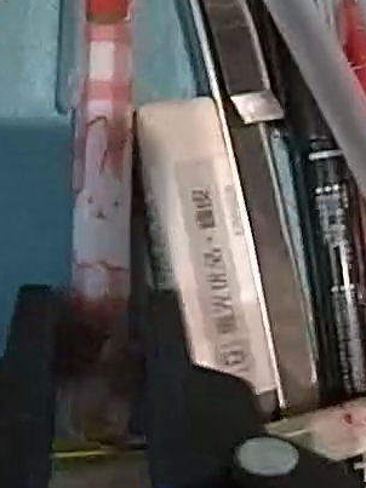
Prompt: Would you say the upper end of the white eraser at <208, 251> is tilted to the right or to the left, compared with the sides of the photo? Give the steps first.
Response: Ends: upper <167, 98>; lower <246, 404>
Result: to the left

